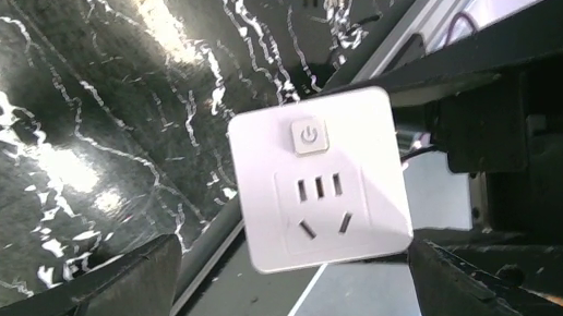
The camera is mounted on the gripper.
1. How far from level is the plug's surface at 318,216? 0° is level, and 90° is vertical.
54 degrees
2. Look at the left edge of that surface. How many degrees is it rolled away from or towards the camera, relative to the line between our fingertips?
Away by 4 degrees
